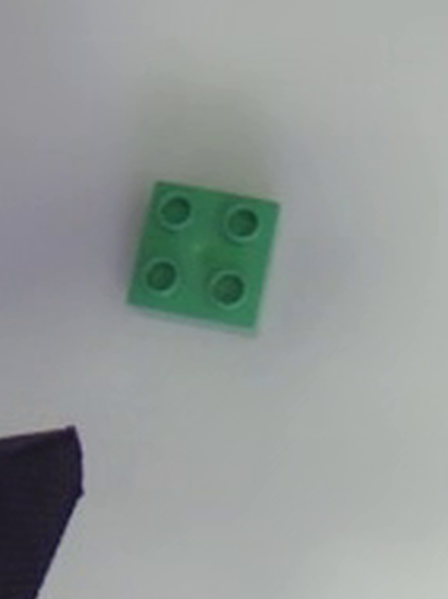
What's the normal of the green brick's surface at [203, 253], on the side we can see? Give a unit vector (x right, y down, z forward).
x=-0.05, y=-0.15, z=-0.99
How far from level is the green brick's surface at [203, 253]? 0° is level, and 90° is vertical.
2°
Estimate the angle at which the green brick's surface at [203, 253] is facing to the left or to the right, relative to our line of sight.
to the left by 4°
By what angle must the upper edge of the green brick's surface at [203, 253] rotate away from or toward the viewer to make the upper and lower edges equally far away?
turn it toward the viewer by 12°
